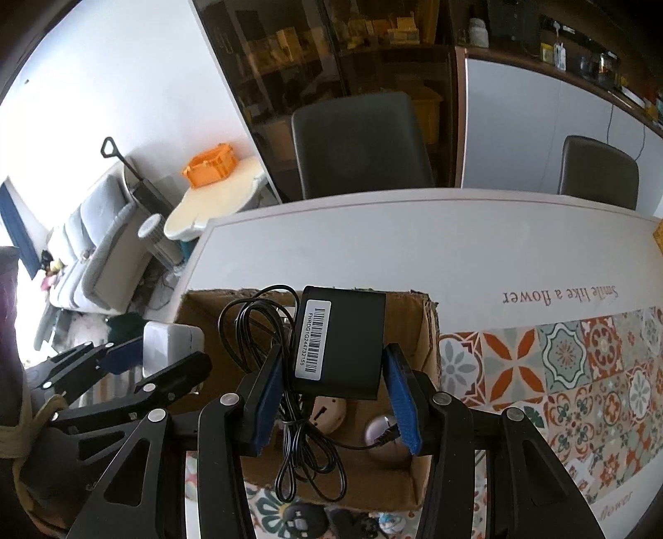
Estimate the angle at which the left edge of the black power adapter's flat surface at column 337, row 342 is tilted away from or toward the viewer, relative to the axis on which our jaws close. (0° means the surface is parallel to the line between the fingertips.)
4 degrees away
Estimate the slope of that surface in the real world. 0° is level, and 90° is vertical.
14 degrees
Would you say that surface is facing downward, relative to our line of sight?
no
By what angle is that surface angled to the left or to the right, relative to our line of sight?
3 degrees left
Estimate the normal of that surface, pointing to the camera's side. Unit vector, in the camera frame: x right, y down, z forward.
x=-0.08, y=-0.43, z=-0.90
